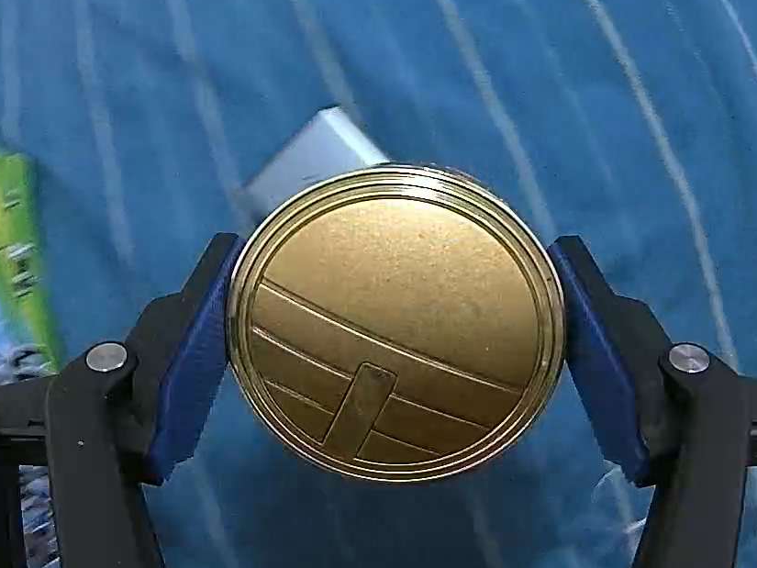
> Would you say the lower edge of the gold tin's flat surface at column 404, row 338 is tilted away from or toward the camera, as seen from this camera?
away
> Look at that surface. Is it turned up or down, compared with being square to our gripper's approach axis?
up
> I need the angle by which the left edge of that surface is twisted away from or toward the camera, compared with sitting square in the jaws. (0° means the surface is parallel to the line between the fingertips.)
away by 4 deg
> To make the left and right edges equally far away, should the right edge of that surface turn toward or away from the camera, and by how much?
turn it away from the camera by 3 deg
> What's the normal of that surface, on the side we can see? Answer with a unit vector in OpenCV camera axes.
[-0.10, 0.20, -0.97]
